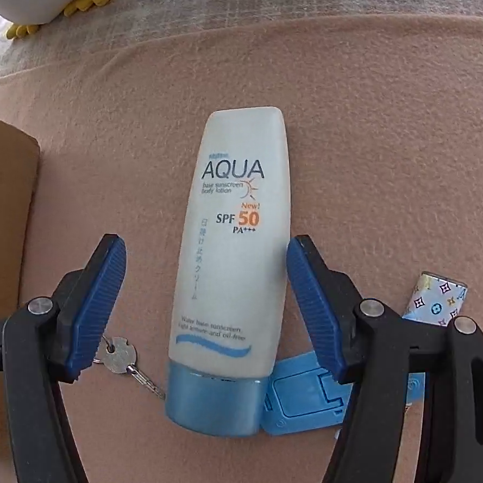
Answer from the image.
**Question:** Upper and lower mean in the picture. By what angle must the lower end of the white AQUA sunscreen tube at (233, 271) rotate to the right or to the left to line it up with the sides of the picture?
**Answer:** turn it to the right by 6°

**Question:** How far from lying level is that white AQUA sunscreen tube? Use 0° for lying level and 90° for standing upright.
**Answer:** 3°

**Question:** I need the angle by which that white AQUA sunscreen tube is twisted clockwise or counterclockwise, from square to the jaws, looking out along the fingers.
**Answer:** clockwise by 7°

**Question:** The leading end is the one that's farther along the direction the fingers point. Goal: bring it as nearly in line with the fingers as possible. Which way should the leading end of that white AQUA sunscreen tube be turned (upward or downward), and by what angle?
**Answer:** turn it downward by 55°

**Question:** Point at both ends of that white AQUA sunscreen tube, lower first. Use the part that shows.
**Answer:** (213, 435) and (245, 104)

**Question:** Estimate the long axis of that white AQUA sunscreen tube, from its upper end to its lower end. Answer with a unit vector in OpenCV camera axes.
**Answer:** [-0.08, 0.99, -0.11]

